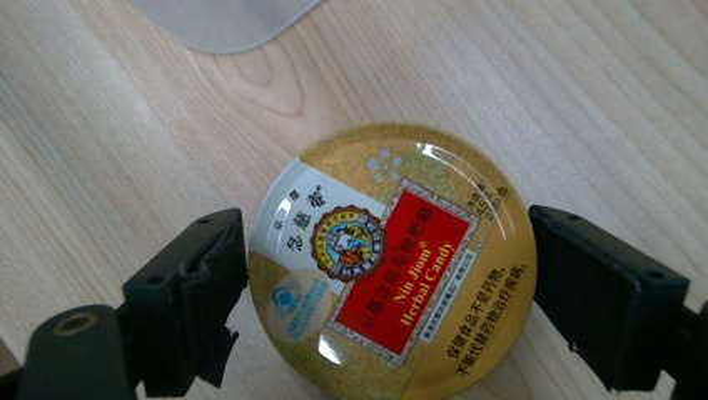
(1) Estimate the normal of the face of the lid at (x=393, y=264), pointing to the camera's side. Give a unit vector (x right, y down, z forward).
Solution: [-0.04, -0.01, -1.00]
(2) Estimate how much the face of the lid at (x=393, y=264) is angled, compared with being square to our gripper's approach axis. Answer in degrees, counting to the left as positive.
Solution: 3
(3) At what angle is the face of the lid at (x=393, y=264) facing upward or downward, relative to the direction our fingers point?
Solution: 18 degrees up
